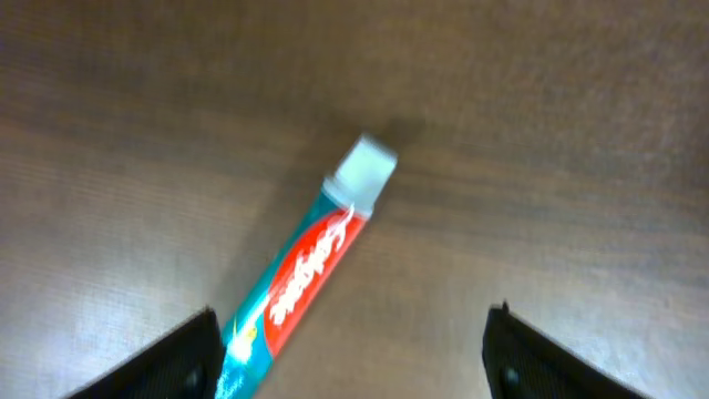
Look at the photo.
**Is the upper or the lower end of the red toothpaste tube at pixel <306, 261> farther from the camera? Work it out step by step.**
Ends: upper <384, 146>; lower <215, 396>
Axis, lower to upper (right, down, forward): x=0.55, y=-0.81, z=-0.17
Result: Lower.

